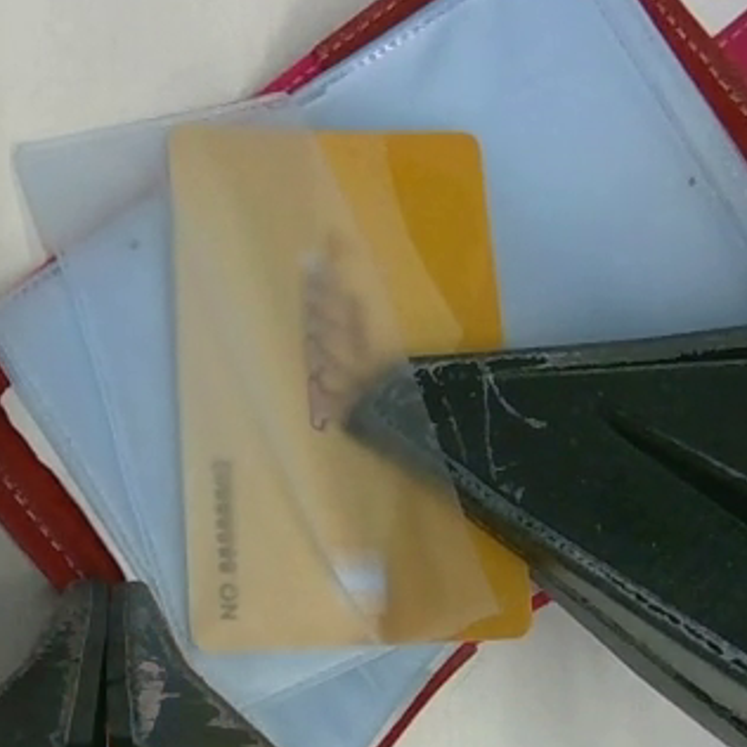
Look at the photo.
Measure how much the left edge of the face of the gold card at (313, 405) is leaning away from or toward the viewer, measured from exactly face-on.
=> Toward by 21 degrees
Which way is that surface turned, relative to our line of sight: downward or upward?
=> Up
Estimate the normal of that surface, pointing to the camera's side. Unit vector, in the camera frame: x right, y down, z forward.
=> [0.41, -0.18, -0.89]
